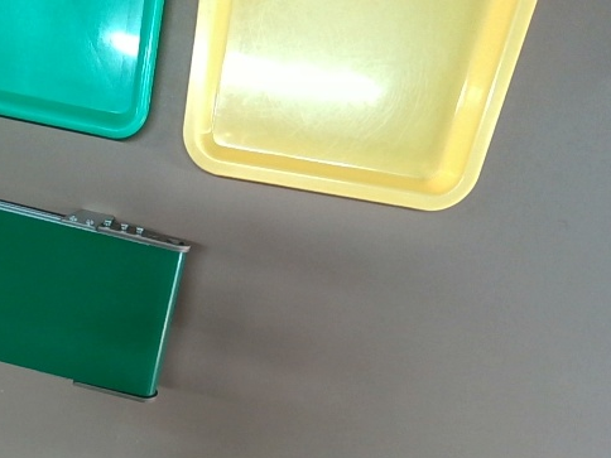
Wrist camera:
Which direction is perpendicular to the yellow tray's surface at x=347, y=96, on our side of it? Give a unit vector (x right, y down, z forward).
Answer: (0.11, 0.18, -0.98)
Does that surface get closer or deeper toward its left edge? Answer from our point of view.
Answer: closer
